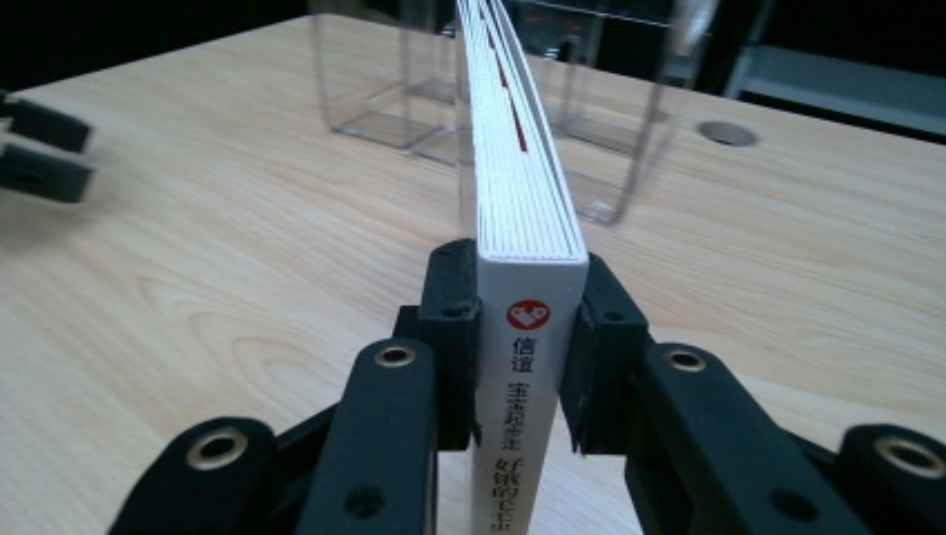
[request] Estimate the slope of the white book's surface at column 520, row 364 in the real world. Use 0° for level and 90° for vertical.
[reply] 81 deg
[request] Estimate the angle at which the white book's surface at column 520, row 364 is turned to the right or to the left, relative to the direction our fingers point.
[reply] Right by 2 deg
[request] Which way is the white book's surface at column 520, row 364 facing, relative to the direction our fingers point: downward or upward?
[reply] Down
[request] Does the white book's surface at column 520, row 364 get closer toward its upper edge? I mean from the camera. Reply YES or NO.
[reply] YES
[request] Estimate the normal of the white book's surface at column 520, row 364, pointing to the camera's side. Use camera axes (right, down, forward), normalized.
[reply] (0.05, 0.52, -0.85)
